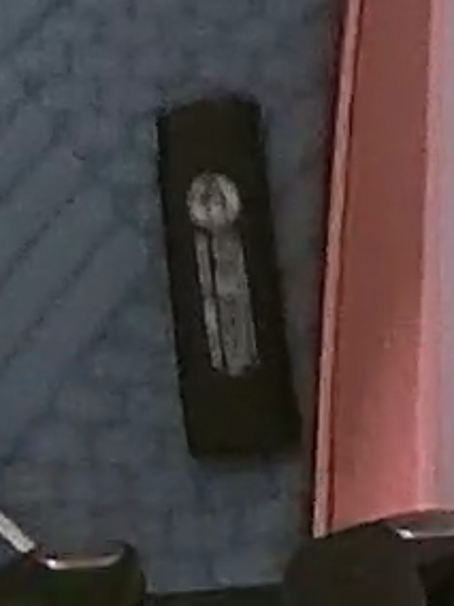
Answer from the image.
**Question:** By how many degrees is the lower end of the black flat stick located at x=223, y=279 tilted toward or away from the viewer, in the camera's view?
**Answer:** 25° toward

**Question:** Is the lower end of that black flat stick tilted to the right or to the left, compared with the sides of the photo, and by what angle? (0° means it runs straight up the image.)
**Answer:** 8° right

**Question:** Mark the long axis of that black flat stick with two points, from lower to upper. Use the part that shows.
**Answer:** x=251, y=462 and x=201, y=96

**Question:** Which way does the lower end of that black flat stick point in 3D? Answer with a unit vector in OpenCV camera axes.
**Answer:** [0.12, 0.91, -0.40]

